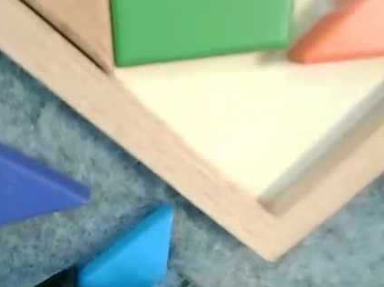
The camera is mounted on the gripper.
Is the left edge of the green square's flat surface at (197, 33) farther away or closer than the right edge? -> Closer
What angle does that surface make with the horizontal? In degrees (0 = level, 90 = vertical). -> 1 degree
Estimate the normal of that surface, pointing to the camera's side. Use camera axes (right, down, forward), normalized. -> (0.17, 0.29, -0.94)
